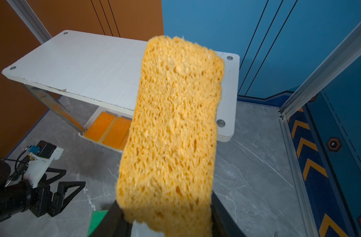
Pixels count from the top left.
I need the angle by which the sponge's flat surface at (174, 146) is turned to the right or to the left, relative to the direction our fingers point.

left by 1 deg

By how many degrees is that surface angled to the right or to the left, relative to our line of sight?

right by 1 deg

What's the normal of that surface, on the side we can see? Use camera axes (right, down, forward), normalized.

(0.06, -0.21, -0.98)

